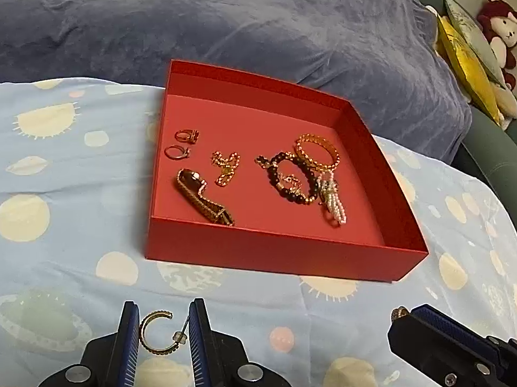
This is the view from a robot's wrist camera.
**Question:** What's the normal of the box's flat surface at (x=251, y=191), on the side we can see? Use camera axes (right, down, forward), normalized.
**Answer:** [0.33, -0.66, -0.67]

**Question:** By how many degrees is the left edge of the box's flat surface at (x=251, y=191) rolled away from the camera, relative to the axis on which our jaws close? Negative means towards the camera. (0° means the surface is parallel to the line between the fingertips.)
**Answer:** -6

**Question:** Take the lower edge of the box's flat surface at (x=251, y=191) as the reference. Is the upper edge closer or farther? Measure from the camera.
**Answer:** farther

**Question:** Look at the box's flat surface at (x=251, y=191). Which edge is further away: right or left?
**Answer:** right

